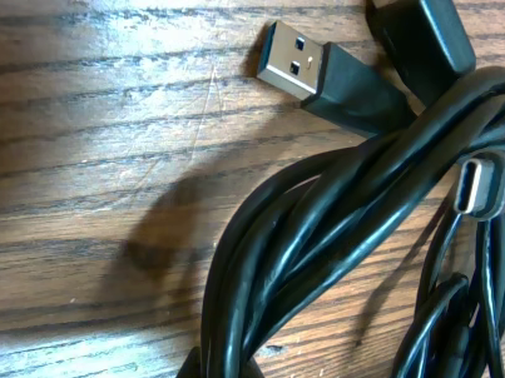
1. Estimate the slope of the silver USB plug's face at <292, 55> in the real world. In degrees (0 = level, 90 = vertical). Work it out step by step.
Normal (right, down, forward): [0.56, 0.06, -0.83]
Up: [0.49, 0.29, -0.82]
Result: 14 degrees
